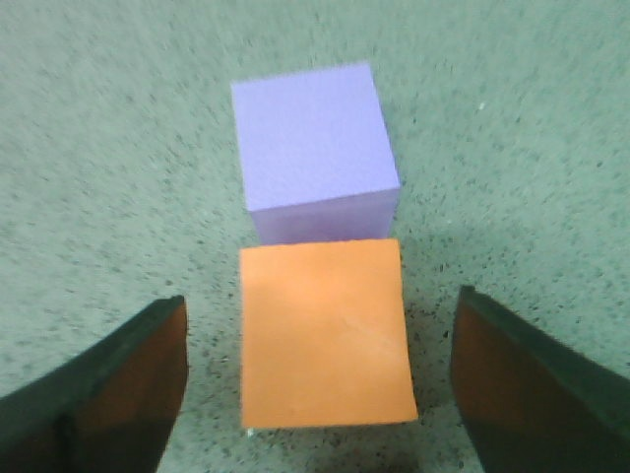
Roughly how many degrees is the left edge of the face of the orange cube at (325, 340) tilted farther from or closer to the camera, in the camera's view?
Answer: Farther by 3 deg.
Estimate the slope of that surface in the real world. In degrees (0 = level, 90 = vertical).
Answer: 2 deg.
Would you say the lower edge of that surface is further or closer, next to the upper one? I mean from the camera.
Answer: Closer.
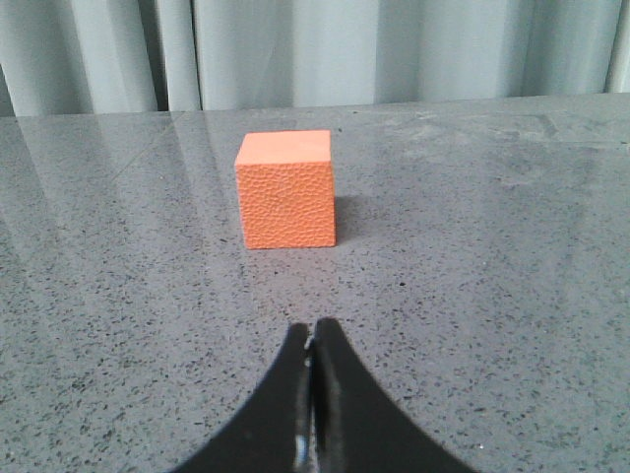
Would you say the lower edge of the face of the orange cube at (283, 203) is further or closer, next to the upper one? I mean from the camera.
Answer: Further.
